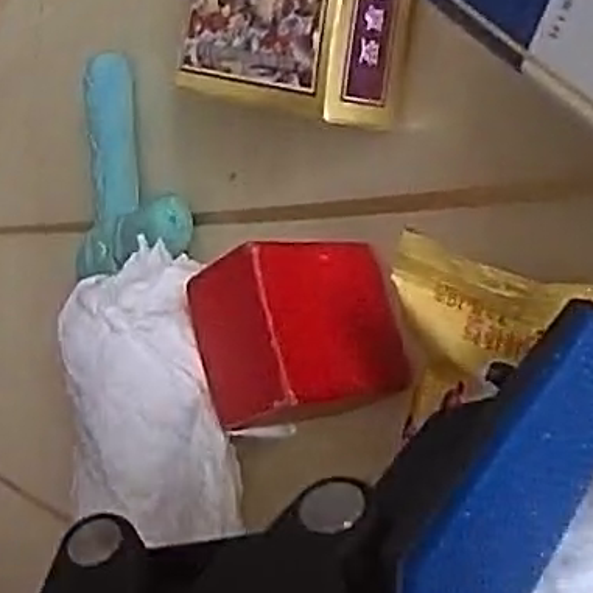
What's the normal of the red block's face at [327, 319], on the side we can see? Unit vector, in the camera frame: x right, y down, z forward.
(0.53, -0.28, -0.80)

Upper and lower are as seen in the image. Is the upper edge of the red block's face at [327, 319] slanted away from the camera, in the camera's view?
yes

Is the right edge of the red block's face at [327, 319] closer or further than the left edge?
further

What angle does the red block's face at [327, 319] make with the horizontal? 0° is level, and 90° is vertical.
89 degrees

